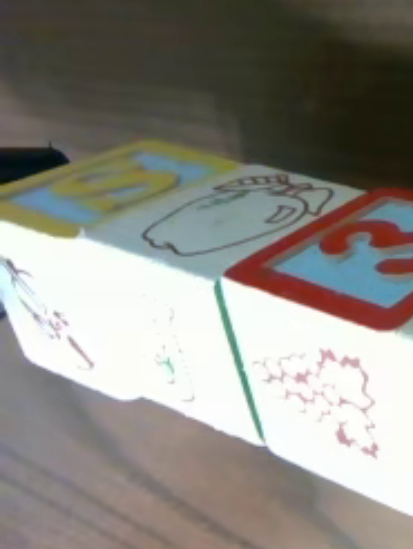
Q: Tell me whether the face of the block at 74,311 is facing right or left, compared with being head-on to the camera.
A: Left.
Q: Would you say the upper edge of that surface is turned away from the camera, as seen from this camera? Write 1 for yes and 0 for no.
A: 0
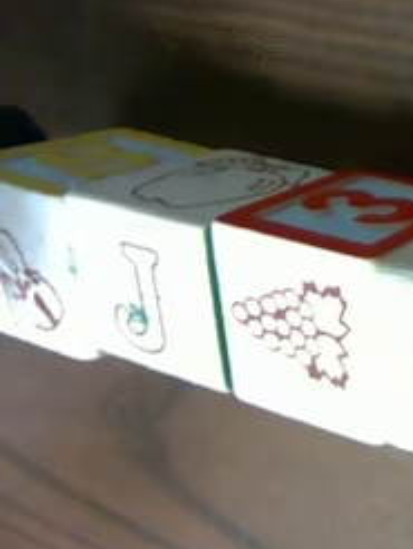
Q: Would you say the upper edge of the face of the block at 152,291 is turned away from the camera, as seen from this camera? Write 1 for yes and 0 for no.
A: 0
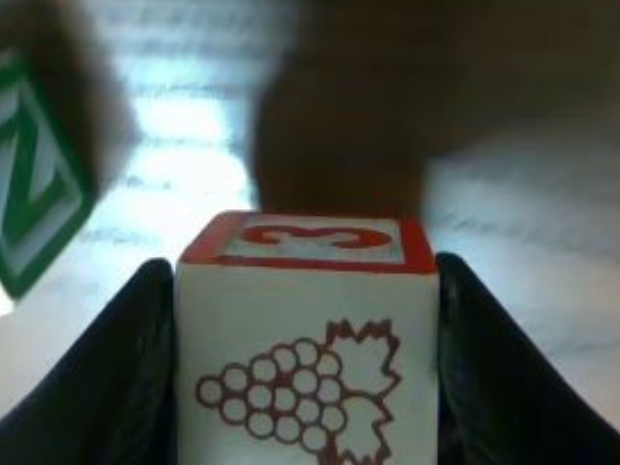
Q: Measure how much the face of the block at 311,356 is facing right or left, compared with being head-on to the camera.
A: 2 degrees left.
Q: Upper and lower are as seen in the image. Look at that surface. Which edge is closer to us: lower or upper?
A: Upper.
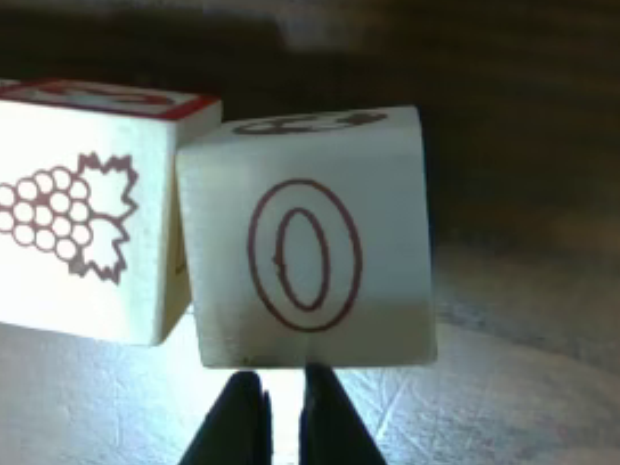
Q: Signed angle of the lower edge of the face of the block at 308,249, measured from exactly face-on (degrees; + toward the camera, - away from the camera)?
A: -15
